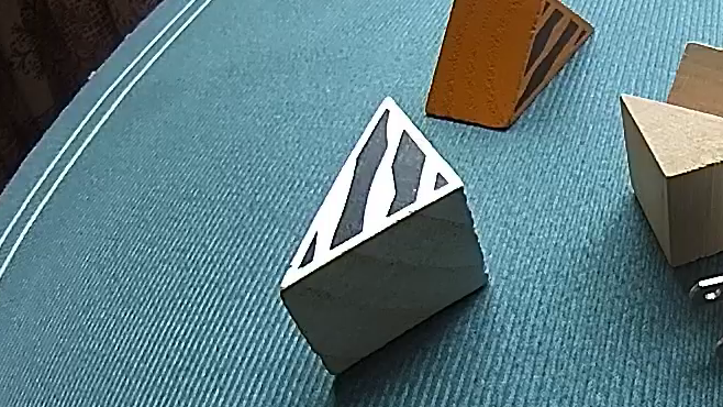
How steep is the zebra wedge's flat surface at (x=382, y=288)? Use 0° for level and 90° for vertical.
87°
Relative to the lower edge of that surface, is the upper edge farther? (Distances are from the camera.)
no
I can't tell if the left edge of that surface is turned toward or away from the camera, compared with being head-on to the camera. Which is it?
toward
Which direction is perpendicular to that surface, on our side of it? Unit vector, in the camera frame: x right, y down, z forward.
x=0.32, y=0.50, z=-0.81
